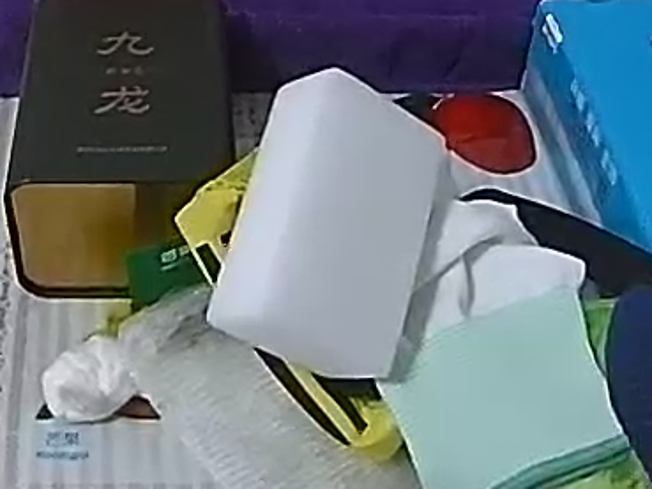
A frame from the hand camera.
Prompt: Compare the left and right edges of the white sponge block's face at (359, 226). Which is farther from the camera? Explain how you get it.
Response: Normal (right, down, forward): (0.56, -0.04, -0.83)
Result: right

